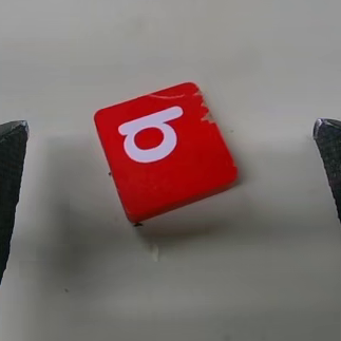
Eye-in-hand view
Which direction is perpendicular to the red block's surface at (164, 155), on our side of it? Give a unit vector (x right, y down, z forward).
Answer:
(0.08, -0.32, -0.95)
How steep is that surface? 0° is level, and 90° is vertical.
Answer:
1 degree
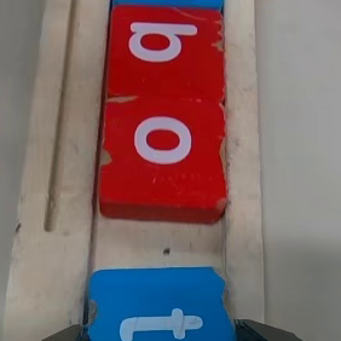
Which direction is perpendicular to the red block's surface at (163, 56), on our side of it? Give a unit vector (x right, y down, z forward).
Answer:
(0.13, -0.53, -0.84)
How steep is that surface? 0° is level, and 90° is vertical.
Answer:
4 degrees
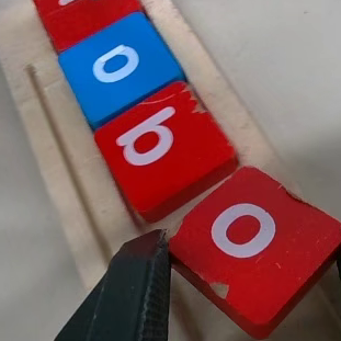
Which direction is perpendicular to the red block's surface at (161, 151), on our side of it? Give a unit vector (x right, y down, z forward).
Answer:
(-0.23, -0.45, -0.86)
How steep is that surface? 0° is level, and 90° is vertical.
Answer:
1 degree
